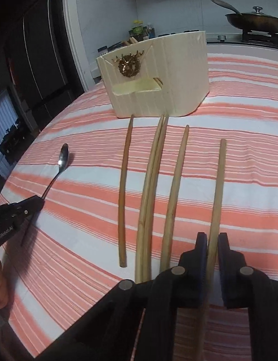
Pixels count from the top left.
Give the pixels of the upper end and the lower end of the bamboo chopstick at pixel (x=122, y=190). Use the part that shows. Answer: (x=133, y=114) and (x=123, y=267)
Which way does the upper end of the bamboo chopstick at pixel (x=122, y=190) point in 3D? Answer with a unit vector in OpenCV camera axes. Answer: x=0.00, y=-0.75, z=0.66
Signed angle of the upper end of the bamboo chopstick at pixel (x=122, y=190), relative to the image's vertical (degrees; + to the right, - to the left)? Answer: 4
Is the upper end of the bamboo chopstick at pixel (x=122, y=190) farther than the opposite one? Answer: Yes
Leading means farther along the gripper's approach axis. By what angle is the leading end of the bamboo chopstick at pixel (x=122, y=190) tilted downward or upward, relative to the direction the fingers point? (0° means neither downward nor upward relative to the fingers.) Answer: Up by 40 deg
